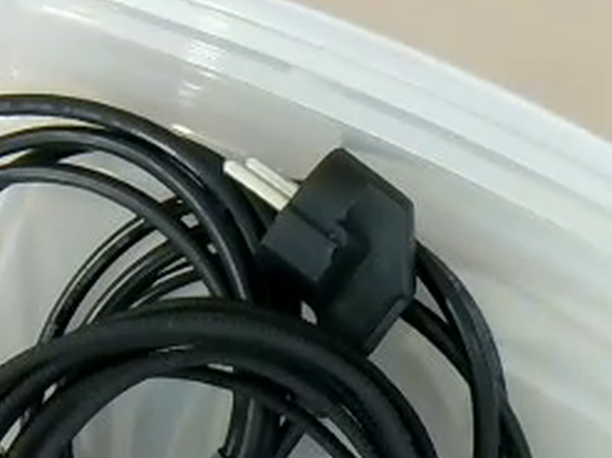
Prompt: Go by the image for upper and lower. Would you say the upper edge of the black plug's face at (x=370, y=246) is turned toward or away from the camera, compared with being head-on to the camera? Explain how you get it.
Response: Normal (right, down, forward): x=0.05, y=0.33, z=-0.94
Result: Toward.

